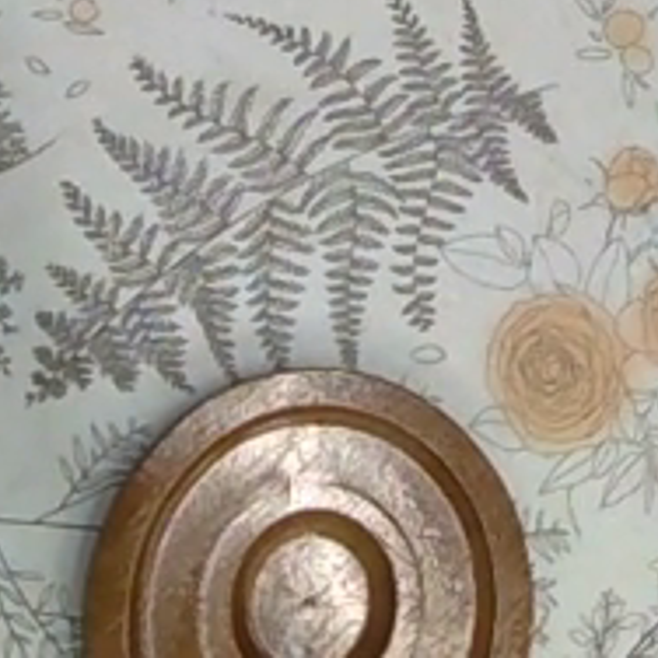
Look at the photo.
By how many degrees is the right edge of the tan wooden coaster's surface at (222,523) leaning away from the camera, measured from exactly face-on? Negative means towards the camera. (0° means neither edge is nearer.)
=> 15
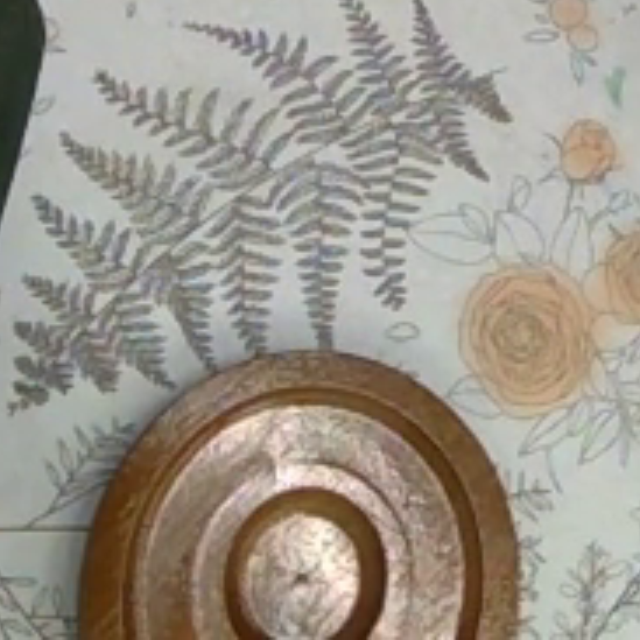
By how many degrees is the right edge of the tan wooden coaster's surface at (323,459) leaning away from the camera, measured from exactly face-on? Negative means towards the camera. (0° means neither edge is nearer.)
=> 11
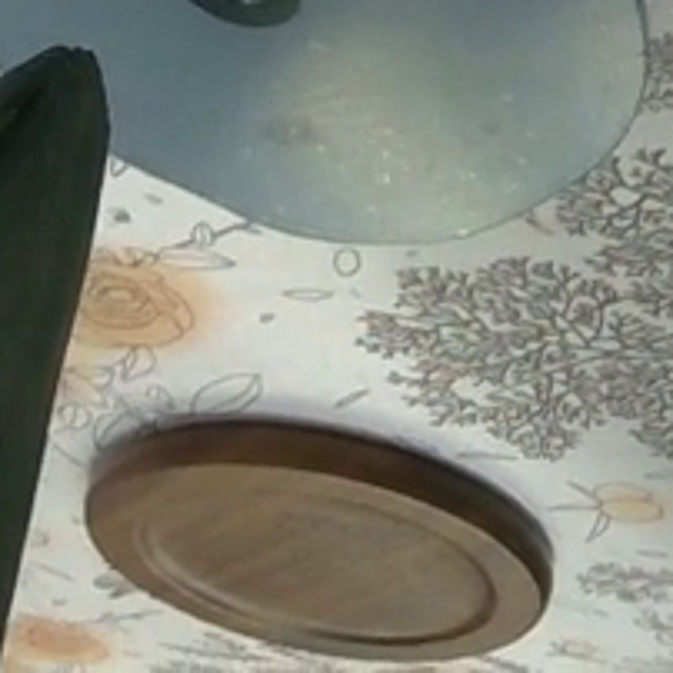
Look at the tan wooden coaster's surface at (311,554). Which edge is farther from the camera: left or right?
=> the left edge
